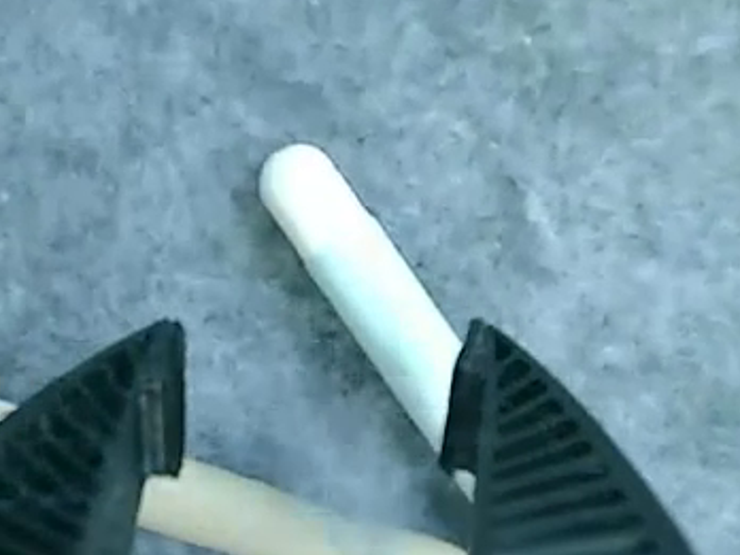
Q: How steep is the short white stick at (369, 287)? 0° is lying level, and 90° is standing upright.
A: 3°
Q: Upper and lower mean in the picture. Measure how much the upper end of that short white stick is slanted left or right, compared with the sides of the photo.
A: Left by 33°
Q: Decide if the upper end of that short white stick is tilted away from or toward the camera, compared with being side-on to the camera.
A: Toward
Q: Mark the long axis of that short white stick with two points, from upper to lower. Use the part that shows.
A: (280, 148) and (465, 435)
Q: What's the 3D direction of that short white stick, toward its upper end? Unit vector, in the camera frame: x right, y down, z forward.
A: (-0.51, -0.80, -0.30)
